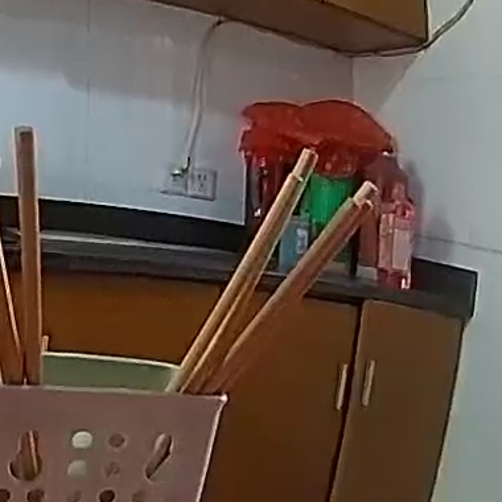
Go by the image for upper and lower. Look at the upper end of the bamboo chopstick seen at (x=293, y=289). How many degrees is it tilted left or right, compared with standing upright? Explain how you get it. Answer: Ends: upper (x=372, y=184); lower (x=209, y=393)
Axis, lower to upper (right, down, forward): [0.61, -0.78, -0.16]
Up: [0.14, -0.99, -0.01]
Result: 30° right
